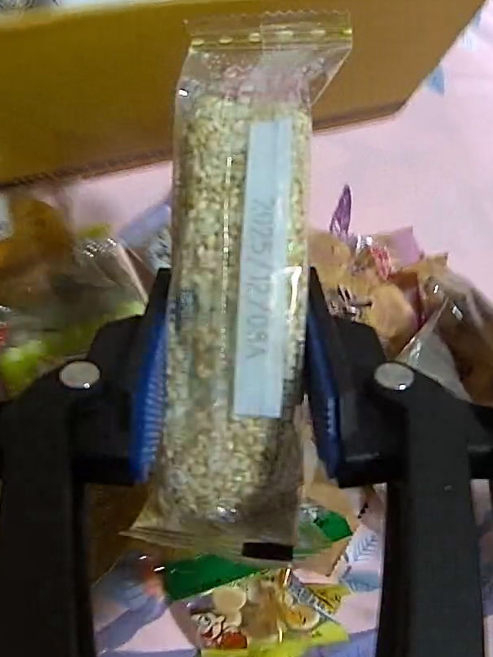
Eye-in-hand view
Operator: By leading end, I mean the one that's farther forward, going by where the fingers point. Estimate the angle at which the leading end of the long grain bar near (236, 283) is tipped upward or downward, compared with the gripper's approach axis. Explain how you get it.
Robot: Ends: upper (251, 6); lower (219, 555)
Axis, lower to upper (right, down, forward): x=0.06, y=-1.00, z=-0.04
Fingers: x=-0.03, y=-0.58, z=0.82
Result: upward by 57 degrees
